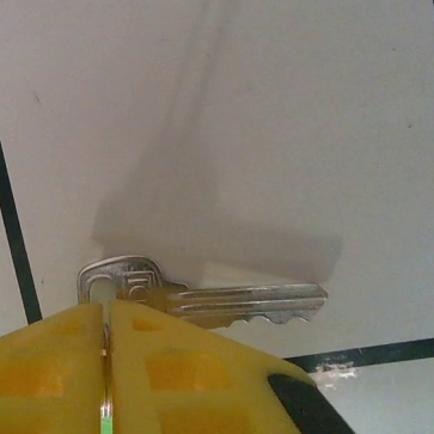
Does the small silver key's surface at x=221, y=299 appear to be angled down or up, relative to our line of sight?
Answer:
down
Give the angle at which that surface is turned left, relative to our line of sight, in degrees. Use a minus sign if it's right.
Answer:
-5
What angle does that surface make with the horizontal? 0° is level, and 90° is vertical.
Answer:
3 degrees
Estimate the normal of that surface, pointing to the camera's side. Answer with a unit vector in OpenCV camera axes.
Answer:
(0.08, 0.14, -0.99)
